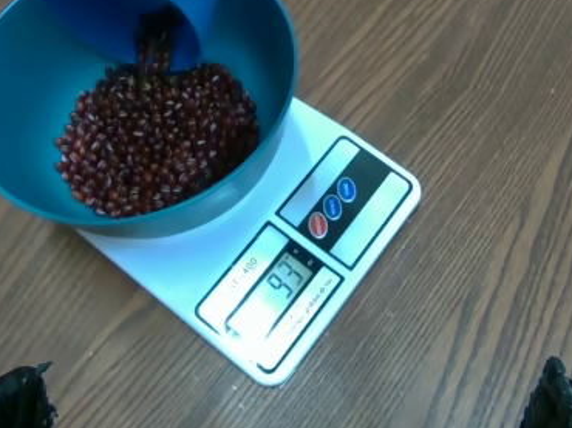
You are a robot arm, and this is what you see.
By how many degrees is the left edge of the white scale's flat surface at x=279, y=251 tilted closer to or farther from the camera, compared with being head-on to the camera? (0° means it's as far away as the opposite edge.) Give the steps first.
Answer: Normal (right, down, forward): x=0.00, y=-0.34, z=-0.94
Result: 1° farther
